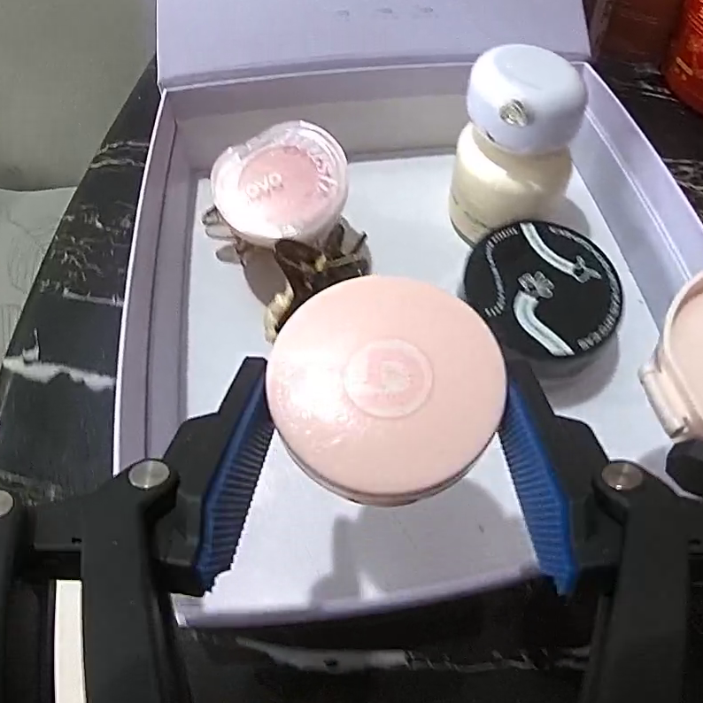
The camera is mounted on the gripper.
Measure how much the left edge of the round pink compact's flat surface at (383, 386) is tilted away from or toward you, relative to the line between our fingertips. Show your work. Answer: Normal (right, down, forward): (-0.01, -0.38, -0.93)
Line between the fingertips: (1.00, 0.01, -0.05)
Result: 2° toward.
